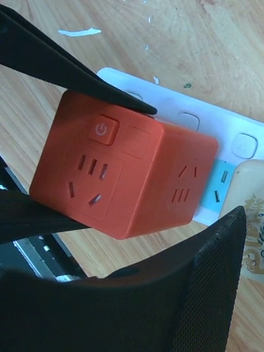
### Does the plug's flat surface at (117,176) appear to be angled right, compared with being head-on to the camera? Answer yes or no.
No.

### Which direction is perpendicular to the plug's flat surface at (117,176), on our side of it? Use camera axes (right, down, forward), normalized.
[-0.58, 0.00, -0.81]

